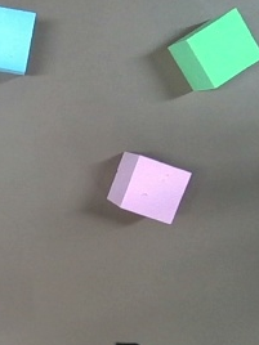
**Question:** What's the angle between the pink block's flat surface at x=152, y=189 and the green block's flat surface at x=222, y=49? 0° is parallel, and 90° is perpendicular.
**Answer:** 0°.

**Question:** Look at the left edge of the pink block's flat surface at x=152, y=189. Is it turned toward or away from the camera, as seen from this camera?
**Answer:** Toward the camera.

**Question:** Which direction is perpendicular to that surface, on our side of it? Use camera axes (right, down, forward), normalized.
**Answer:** (0.24, 0.11, -0.96)

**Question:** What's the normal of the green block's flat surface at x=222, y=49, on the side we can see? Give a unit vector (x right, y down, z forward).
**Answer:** (0.24, 0.11, -0.96)

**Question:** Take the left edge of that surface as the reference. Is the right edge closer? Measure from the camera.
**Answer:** No.

